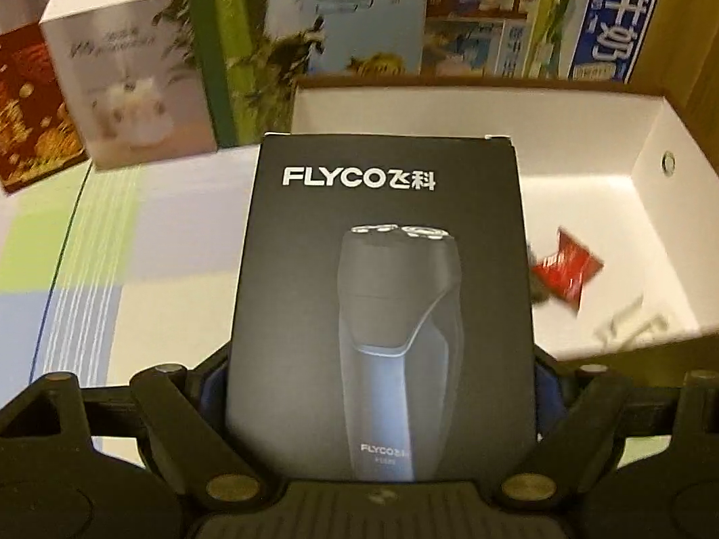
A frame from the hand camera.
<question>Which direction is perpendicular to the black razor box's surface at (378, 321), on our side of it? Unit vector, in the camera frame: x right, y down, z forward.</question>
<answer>[-0.03, -0.38, -0.92]</answer>
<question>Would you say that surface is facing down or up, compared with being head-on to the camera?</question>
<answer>up</answer>
